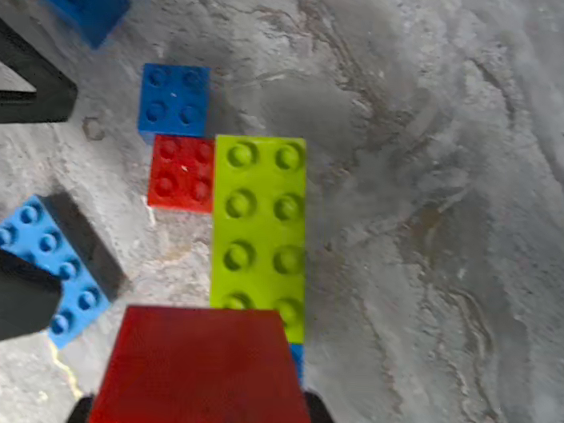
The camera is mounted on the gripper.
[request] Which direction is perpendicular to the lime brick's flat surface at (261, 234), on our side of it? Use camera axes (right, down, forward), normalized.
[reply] x=0.11, y=-0.07, z=-0.99
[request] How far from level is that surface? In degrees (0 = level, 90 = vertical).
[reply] 1°
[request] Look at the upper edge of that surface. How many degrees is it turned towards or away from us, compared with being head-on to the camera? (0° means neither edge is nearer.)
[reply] away from us by 2°
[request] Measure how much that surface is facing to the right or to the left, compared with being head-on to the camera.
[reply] to the right by 4°
